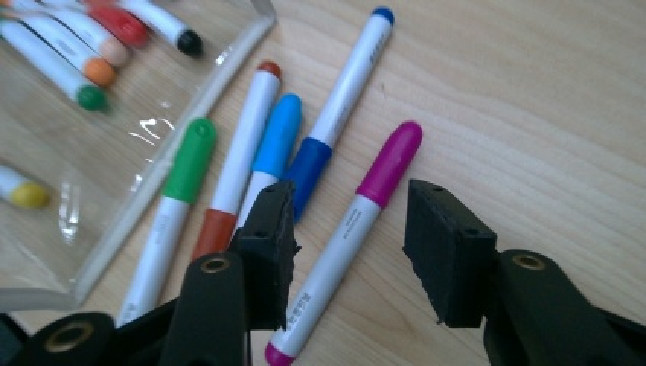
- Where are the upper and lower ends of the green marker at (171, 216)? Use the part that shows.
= (207, 120) and (131, 327)
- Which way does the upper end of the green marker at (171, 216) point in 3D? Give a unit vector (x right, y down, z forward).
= (0.26, -0.94, 0.20)
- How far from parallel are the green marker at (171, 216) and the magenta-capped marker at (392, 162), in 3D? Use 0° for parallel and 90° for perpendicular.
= 18 degrees
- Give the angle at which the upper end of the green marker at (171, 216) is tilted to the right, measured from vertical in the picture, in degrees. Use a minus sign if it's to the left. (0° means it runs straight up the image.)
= 20
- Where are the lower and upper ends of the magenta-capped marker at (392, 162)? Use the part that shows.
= (369, 200) and (416, 123)
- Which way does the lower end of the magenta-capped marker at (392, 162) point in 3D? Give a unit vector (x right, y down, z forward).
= (-0.54, 0.83, -0.12)
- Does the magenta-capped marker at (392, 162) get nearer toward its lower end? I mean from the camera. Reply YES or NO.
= YES
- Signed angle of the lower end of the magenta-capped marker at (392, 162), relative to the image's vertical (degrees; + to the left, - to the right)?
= 32
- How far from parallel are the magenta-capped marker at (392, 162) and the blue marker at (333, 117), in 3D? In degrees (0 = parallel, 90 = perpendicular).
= 8 degrees
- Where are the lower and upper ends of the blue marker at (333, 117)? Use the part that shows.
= (284, 213) and (388, 9)
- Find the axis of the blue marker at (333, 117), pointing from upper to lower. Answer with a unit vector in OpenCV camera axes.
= (-0.43, 0.88, -0.20)
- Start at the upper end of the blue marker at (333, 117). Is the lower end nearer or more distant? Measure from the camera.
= Nearer
